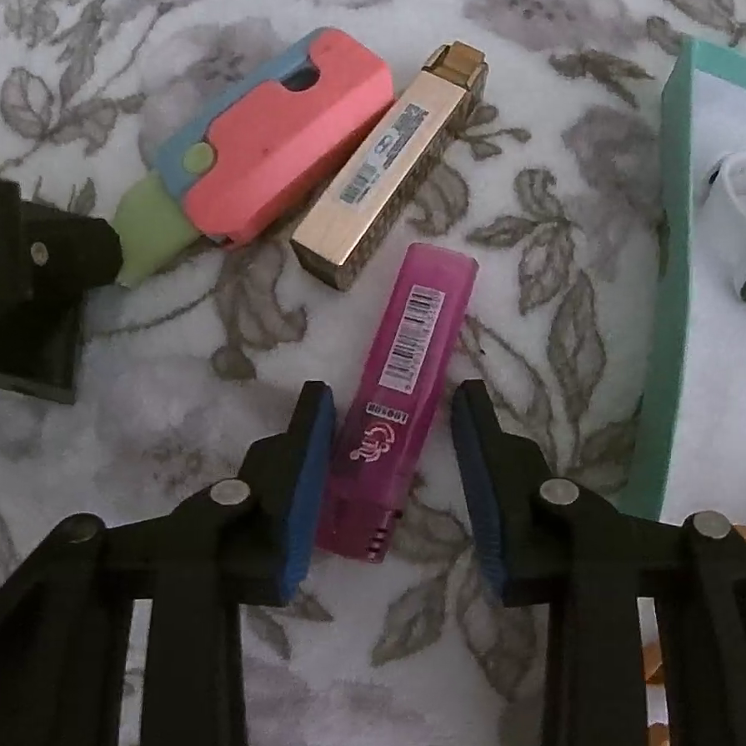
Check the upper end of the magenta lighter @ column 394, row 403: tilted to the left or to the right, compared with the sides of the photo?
right
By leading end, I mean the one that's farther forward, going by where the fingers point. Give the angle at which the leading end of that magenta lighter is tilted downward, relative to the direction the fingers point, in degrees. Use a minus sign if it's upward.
-55
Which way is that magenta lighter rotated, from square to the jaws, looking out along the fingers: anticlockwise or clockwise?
clockwise
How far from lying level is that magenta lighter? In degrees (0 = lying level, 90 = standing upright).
1 degree
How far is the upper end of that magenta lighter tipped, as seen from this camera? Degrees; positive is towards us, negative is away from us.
-5
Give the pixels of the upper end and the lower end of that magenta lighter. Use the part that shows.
column 443, row 248 and column 342, row 556
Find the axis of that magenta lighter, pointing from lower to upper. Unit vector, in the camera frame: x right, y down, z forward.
(0.32, -0.94, 0.12)
